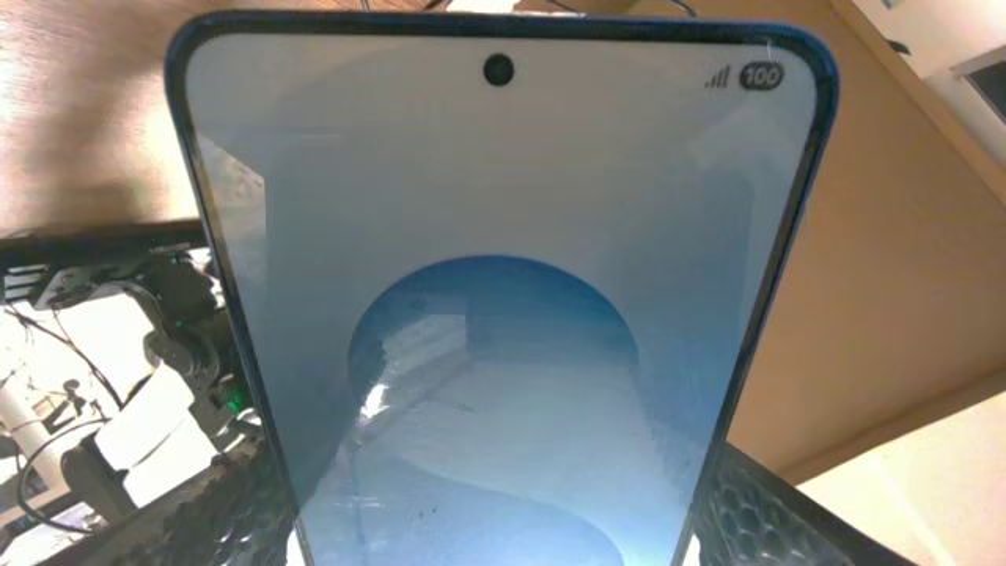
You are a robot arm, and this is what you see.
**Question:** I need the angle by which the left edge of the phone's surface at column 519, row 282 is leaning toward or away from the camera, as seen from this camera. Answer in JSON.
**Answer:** {"direction": "toward", "degrees": 2}

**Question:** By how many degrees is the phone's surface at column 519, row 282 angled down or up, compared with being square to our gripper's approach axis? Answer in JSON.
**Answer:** {"direction": "down", "degrees": 1}

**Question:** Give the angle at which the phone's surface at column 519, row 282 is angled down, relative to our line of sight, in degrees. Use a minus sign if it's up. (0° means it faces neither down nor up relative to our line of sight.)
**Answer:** 27

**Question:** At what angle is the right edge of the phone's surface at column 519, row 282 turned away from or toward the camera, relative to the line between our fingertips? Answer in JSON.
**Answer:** {"direction": "away", "degrees": 1}

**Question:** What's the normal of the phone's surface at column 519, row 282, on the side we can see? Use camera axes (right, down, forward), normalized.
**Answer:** [0.00, 0.45, -0.89]

